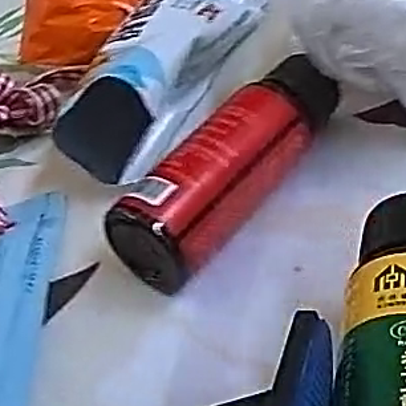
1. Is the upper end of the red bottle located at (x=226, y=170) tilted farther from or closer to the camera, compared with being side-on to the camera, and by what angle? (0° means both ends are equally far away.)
34 degrees farther from the camera
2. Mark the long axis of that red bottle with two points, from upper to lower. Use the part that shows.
(x=324, y=73) and (x=130, y=268)
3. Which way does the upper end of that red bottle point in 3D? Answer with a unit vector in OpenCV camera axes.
x=0.61, y=-0.61, z=0.50
